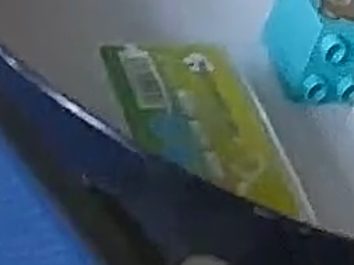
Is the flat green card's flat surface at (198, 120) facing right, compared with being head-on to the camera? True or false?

true

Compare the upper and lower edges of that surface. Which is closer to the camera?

the lower edge

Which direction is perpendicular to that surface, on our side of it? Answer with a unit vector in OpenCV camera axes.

[0.36, -0.71, -0.61]

